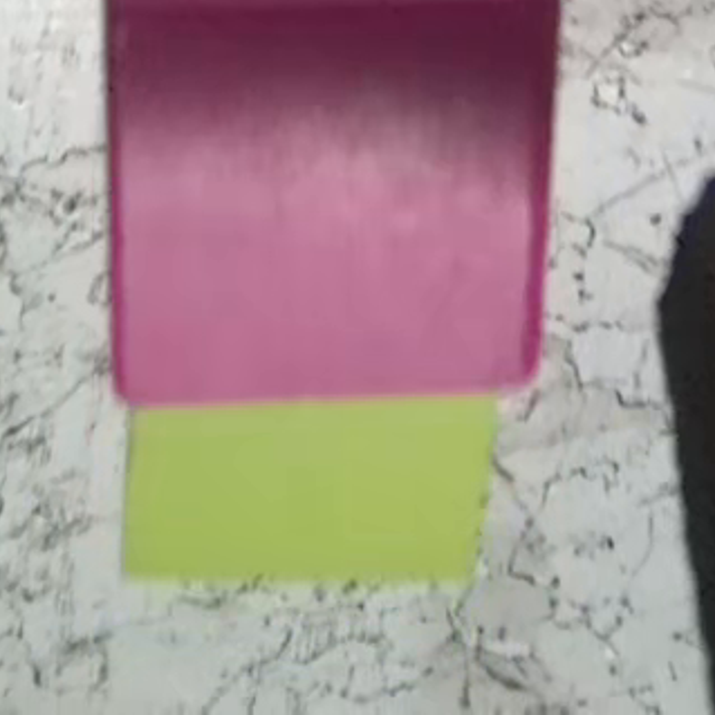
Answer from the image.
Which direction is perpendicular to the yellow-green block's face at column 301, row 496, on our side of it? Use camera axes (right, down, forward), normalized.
(0.12, 0.74, -0.66)
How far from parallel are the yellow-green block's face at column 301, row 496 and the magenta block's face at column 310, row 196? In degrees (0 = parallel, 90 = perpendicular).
4 degrees
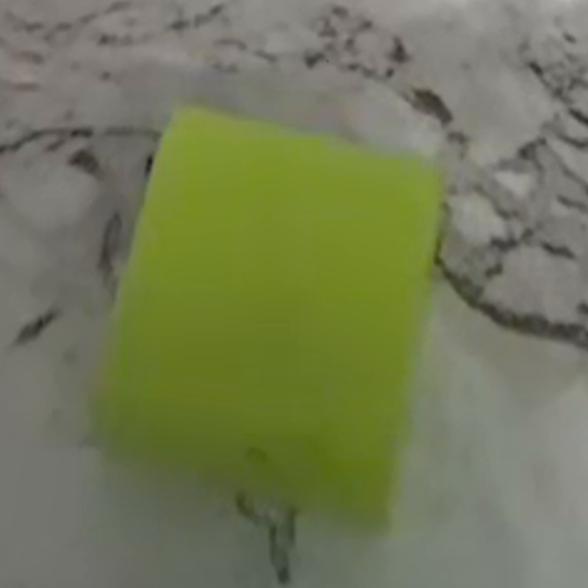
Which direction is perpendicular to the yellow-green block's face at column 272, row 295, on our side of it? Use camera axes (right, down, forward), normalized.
(-0.07, -0.31, -0.95)
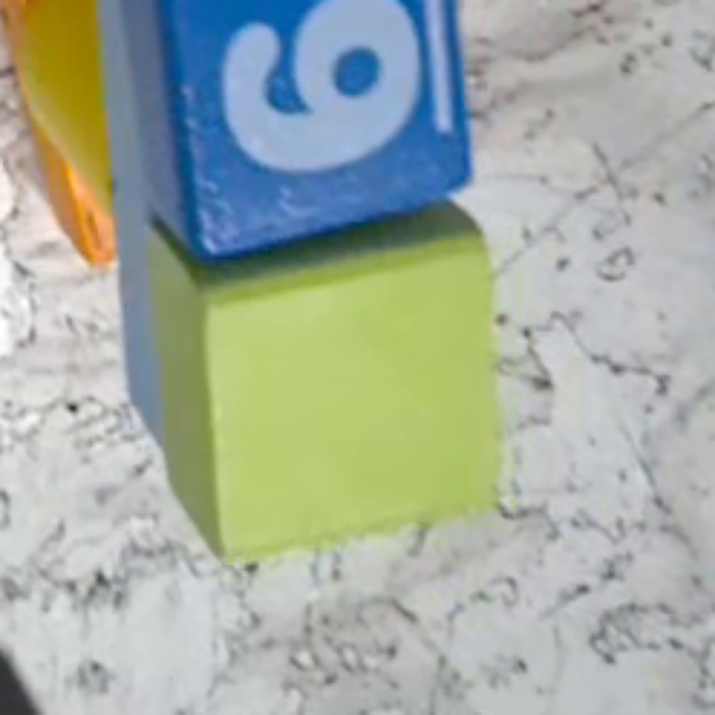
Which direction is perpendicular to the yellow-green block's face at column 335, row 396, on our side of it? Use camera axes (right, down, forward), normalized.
(0.44, 0.47, -0.77)
